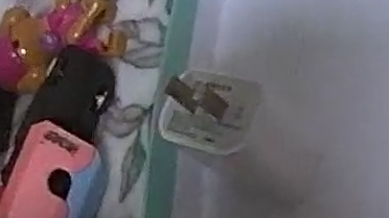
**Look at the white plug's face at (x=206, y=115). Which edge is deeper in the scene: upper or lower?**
The upper edge

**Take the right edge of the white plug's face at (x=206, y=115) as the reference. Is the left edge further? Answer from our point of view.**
Yep

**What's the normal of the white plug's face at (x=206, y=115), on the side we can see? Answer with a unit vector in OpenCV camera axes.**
(-0.59, -0.42, -0.69)

